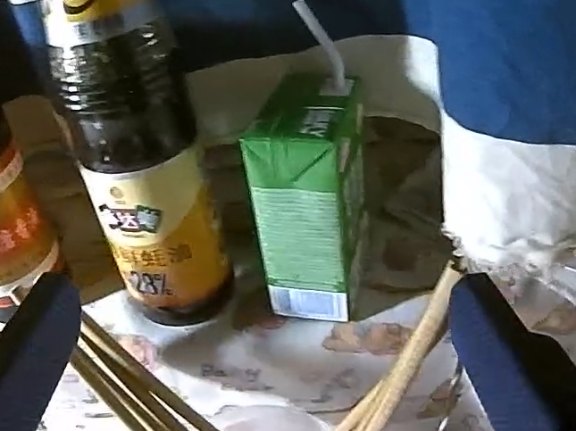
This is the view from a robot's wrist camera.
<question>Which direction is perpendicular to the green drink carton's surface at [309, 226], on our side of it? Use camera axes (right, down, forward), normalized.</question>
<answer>[-0.25, 0.61, -0.75]</answer>
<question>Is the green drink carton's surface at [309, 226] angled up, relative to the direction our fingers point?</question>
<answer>no</answer>
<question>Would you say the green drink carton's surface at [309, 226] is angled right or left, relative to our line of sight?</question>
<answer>left</answer>
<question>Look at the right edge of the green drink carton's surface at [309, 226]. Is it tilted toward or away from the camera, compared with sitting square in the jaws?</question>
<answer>toward</answer>
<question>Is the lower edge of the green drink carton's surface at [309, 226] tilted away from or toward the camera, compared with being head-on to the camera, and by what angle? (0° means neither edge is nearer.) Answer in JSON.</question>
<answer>{"direction": "away", "degrees": 40}</answer>
